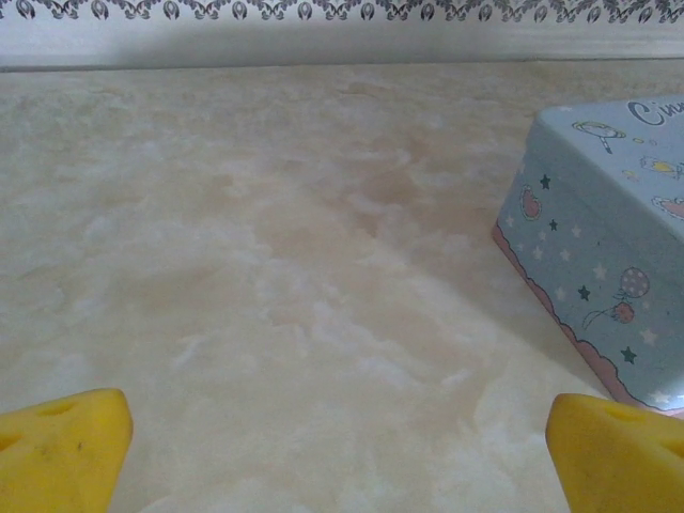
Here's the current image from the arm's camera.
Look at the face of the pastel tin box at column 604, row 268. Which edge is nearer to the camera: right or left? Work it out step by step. Normal (right, down, forward): (-0.96, 0.20, -0.21)
Result: right
